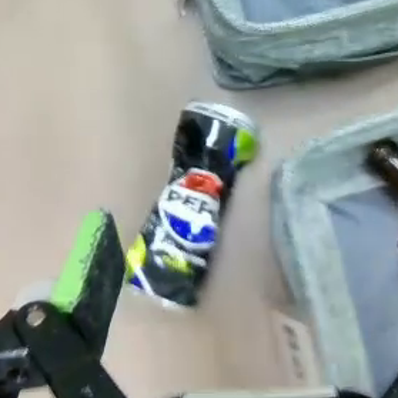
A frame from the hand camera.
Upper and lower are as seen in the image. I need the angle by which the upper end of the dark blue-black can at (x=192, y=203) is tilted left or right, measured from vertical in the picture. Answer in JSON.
{"direction": "right", "degrees": 20}
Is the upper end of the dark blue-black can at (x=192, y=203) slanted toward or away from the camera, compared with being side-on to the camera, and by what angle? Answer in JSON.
{"direction": "away", "degrees": 1}
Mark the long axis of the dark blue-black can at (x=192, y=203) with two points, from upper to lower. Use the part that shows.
(x=226, y=106) and (x=156, y=300)
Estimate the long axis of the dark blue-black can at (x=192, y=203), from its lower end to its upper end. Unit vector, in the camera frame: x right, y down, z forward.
x=0.33, y=-0.94, z=0.02
